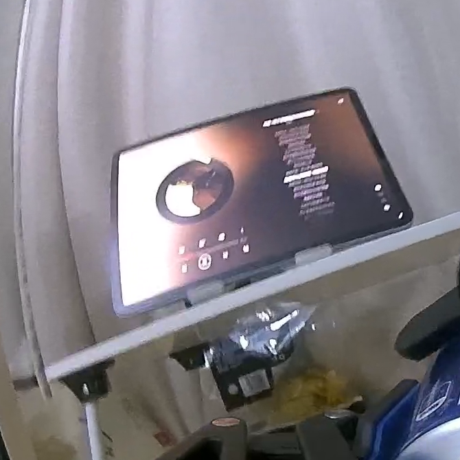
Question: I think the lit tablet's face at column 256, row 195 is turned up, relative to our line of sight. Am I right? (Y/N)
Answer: Y

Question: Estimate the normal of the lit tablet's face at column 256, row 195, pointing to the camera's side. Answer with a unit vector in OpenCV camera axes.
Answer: x=-0.22, y=-0.59, z=-0.77

